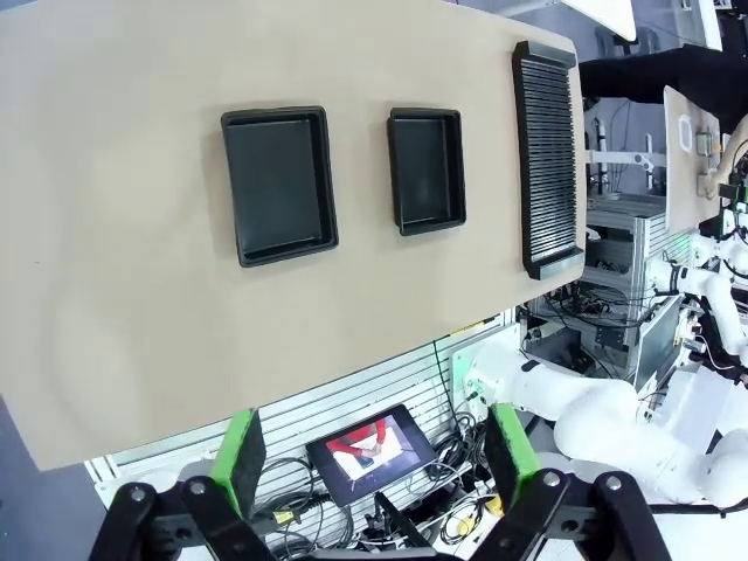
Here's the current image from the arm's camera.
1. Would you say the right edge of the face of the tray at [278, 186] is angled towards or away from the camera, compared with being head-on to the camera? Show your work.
Normal (right, down, forward): x=0.54, y=0.21, z=-0.82
Result: Away.
